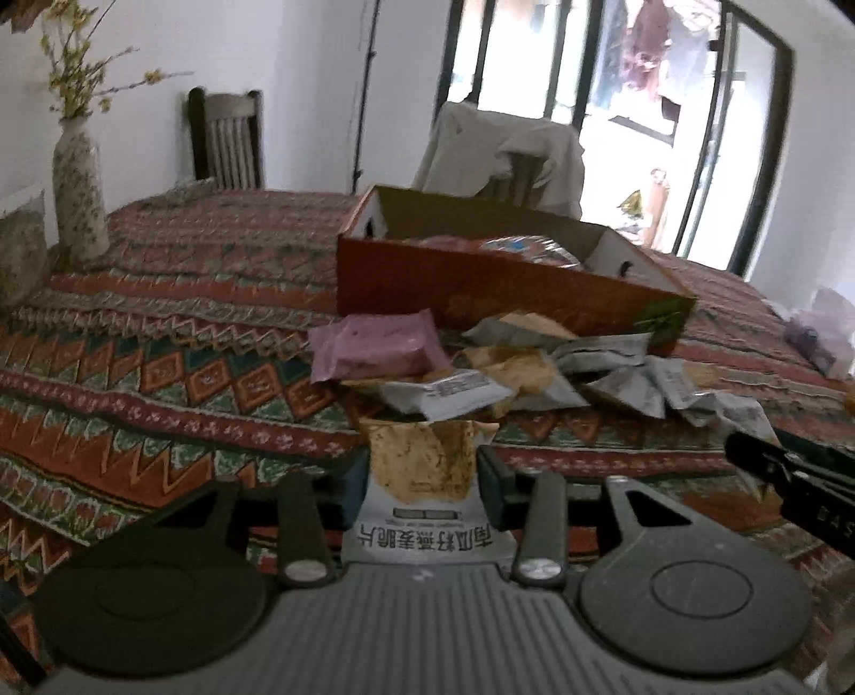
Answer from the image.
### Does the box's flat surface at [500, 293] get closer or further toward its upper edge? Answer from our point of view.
closer

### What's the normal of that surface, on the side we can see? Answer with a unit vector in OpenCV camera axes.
[0.01, 0.59, -0.81]

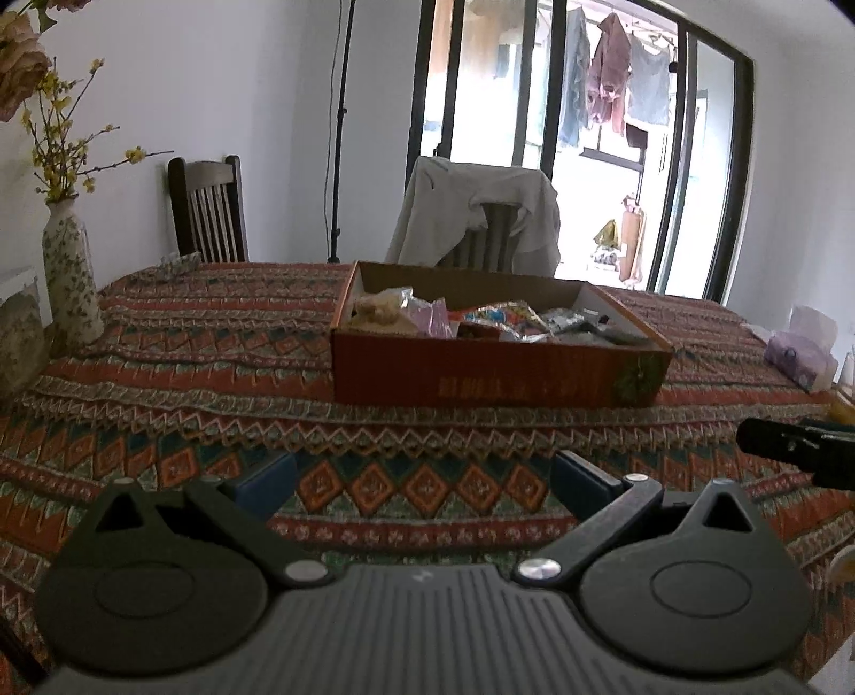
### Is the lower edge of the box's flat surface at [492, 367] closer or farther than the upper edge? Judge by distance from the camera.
farther

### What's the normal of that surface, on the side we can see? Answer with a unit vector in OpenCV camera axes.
[0.08, 0.49, -0.87]

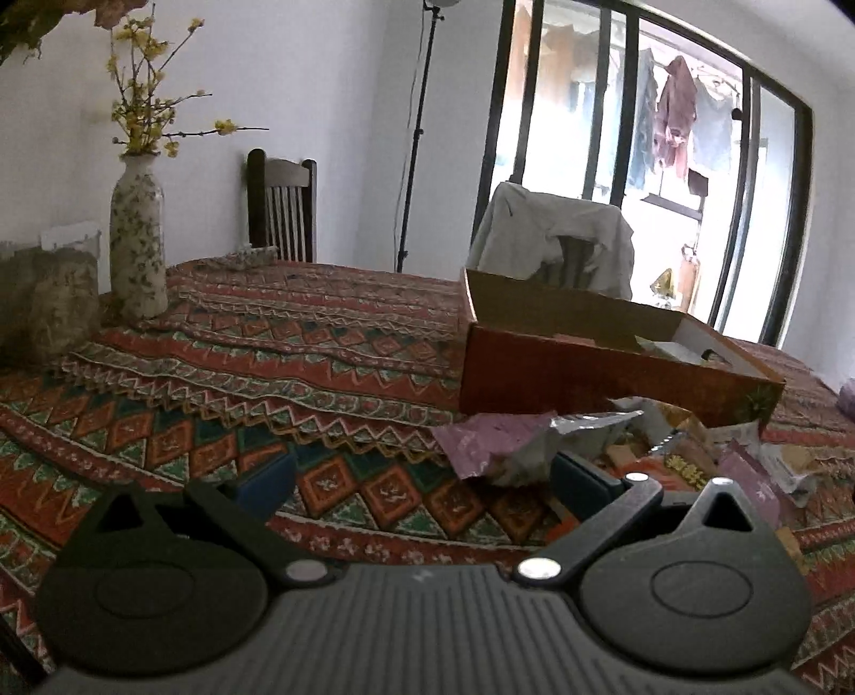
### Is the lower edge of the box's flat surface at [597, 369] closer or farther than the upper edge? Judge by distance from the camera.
farther

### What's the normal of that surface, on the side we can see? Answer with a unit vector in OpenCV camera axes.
[-0.06, 0.41, -0.91]

